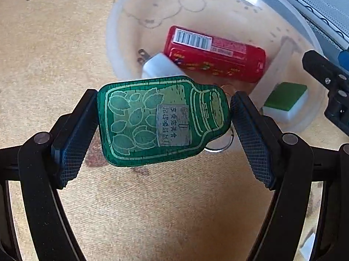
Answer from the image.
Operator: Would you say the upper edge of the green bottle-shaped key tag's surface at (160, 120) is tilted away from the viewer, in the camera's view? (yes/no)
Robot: yes
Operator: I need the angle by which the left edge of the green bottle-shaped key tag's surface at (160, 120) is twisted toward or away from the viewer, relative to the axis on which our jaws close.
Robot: toward by 5°
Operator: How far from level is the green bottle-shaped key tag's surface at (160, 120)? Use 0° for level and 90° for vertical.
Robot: 9°
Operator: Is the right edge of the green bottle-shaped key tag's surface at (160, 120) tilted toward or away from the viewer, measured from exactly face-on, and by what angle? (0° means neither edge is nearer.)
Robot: away by 5°
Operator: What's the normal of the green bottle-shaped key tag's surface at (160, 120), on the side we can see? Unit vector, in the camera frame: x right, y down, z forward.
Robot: x=0.14, y=-0.16, z=-0.98
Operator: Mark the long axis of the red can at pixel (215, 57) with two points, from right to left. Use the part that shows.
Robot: (265, 69) and (164, 44)
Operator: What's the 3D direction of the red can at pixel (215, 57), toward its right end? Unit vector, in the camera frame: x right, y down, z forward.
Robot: x=0.97, y=0.21, z=0.14
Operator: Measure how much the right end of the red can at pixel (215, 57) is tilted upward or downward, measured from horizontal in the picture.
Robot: down by 14°
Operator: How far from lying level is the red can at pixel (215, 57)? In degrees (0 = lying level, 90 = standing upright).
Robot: 2°
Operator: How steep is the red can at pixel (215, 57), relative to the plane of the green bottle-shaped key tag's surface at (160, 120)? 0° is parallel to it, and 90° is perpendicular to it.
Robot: 2°
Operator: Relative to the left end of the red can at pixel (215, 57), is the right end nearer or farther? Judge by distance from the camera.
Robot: farther
